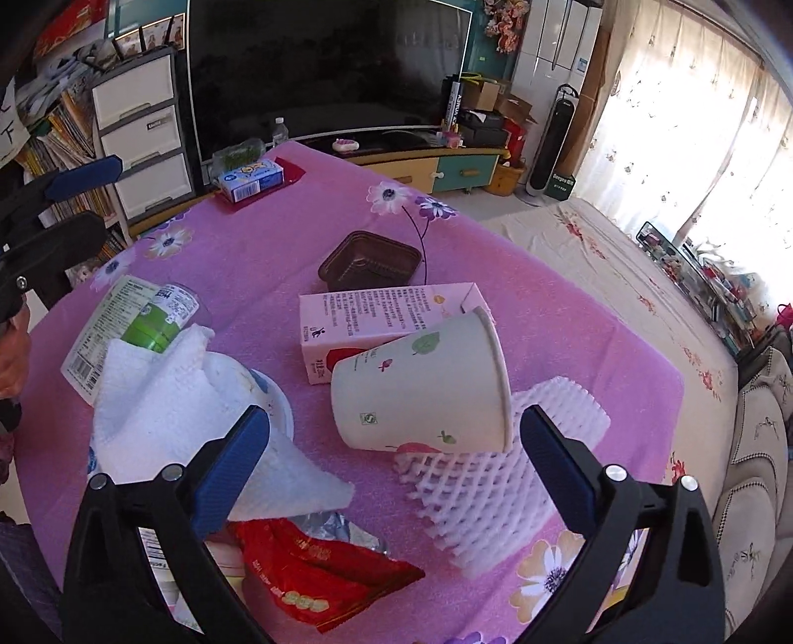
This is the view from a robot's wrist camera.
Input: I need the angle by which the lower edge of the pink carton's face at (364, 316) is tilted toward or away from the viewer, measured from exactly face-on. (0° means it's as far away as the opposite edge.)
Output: Toward by 38 degrees.
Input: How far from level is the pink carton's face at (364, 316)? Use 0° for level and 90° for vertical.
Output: 3 degrees.
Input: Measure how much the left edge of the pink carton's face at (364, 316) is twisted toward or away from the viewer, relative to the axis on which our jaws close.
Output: Toward by 7 degrees.
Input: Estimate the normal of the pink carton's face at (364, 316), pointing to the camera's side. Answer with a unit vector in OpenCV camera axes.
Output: (0.13, -0.60, -0.79)
